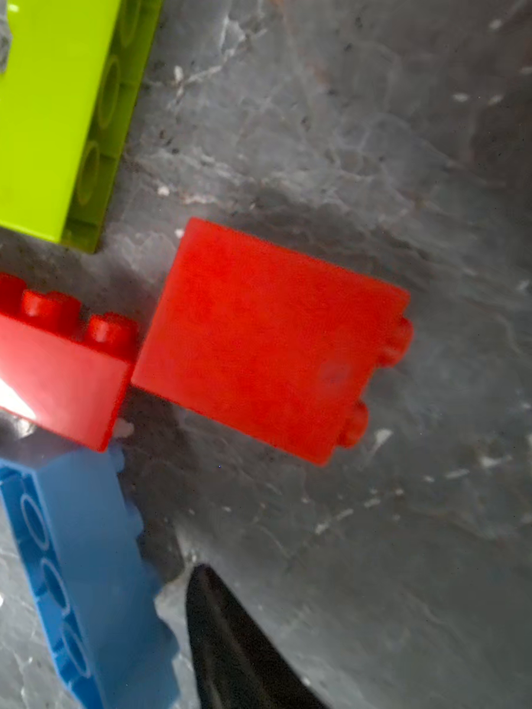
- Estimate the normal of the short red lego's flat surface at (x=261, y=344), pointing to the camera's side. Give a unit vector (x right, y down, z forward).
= x=0.16, y=0.13, z=-0.98
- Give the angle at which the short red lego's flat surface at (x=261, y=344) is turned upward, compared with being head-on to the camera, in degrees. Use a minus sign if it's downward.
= -6
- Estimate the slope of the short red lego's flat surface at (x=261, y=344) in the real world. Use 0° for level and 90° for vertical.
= 1°
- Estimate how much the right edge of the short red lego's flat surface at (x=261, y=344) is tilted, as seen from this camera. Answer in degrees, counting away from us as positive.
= 9
